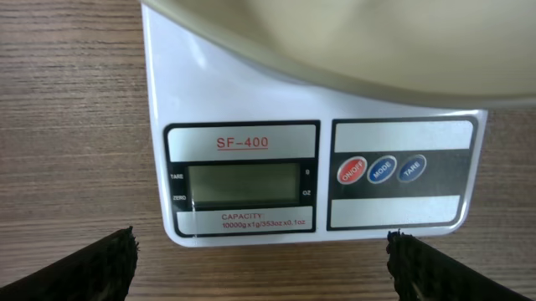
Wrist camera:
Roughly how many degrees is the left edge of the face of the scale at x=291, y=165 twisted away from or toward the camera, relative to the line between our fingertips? 3 deg toward
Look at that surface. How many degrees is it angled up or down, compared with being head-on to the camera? 17 deg down
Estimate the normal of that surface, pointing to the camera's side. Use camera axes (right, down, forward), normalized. [0.05, 0.24, -0.97]
